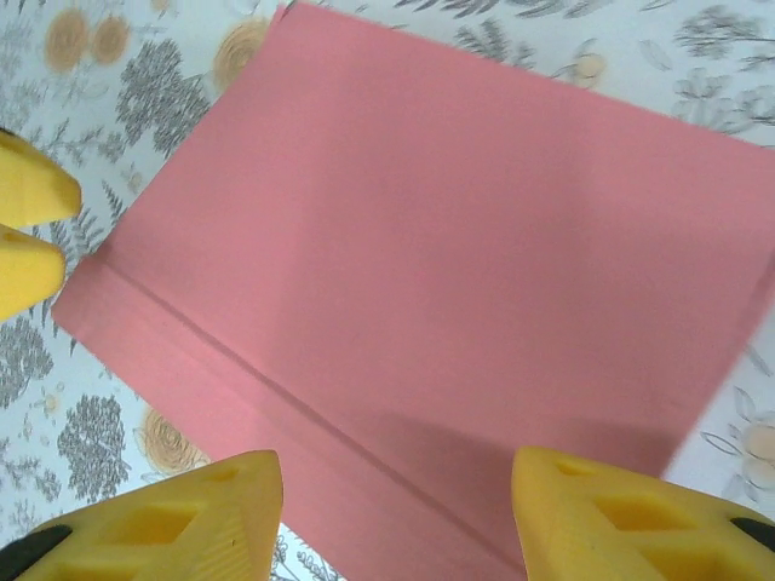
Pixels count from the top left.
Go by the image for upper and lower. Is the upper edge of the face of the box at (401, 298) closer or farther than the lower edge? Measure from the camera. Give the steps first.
Normal (right, down, forward): x=-0.26, y=-0.31, z=-0.91
Result: Farther
